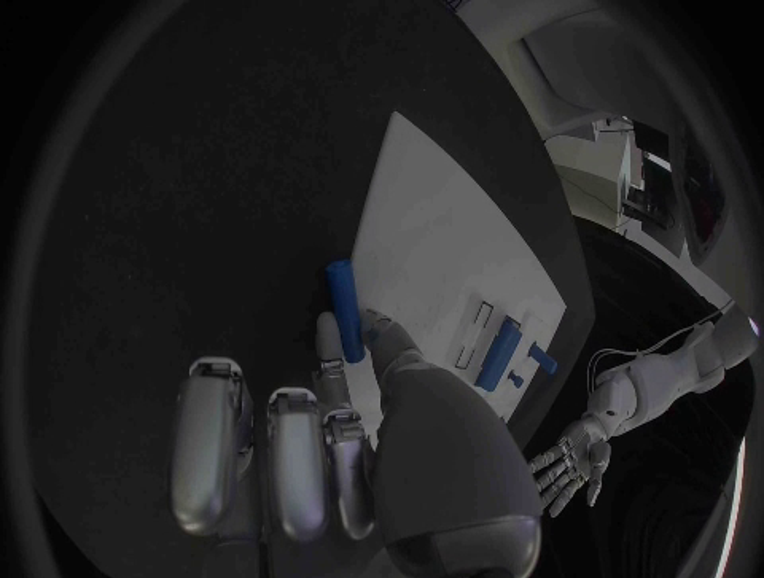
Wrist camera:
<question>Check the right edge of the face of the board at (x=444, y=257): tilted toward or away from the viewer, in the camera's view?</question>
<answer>away</answer>
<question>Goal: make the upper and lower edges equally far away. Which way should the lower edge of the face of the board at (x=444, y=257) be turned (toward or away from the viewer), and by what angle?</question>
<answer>turn it 16° toward the viewer</answer>
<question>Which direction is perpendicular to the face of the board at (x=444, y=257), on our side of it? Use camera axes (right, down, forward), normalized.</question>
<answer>[0.44, 0.27, -0.86]</answer>
